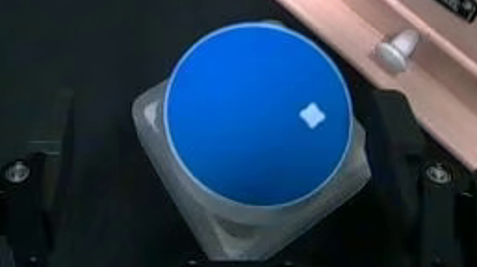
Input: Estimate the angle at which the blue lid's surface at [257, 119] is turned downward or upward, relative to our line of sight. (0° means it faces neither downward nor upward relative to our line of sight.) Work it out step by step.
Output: Normal (right, down, forward): (0.02, -0.32, -0.95)
Result: Up by 20°
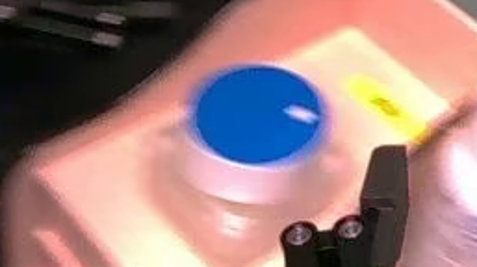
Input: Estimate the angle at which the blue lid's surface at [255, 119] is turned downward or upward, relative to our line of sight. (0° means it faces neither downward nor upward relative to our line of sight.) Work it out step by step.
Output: Normal (right, down, forward): (0.02, -0.53, -0.85)
Result: Up by 33°
